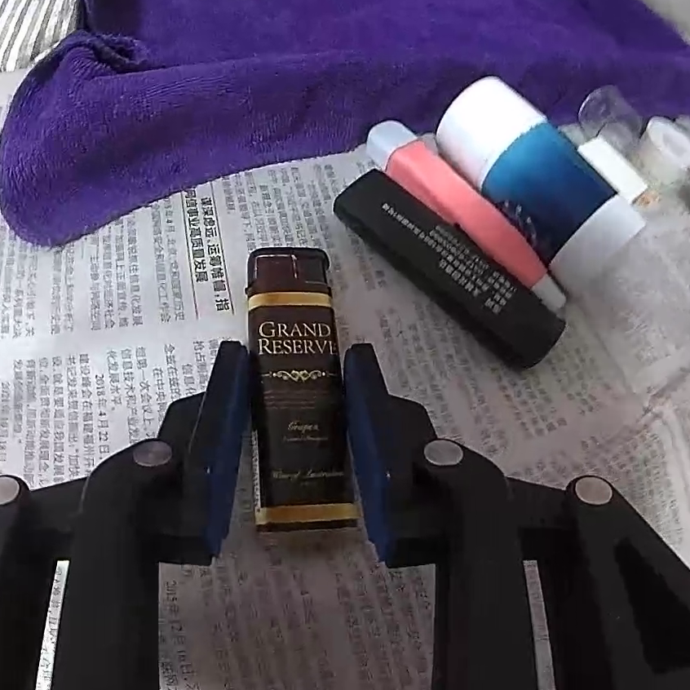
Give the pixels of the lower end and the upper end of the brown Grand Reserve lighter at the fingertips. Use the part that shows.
(306, 530) and (285, 247)

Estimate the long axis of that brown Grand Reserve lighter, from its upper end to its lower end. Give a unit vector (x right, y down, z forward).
(0.12, 0.93, -0.36)

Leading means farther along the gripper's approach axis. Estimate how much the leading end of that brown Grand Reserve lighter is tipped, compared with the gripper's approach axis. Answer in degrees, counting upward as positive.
40

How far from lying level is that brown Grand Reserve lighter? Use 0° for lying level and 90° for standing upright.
0 degrees.

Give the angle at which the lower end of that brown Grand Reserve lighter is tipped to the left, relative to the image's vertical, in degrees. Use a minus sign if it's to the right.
-4

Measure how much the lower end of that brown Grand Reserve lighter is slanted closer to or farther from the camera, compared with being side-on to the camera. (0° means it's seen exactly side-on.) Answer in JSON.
{"direction": "closer", "degrees": 18}

